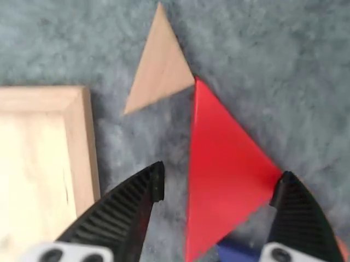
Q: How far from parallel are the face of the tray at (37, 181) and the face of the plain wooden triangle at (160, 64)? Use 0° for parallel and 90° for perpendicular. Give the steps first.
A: Normal (right, down, forward): (0.00, 0.28, -0.96)
Other normal: (-0.06, 0.29, -0.96)
Result: 3°
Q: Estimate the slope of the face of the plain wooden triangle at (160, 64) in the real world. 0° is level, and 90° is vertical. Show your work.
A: Normal (right, down, forward): (-0.06, 0.29, -0.96)
Up: (0.00, 0.26, -0.96)
Result: 3°
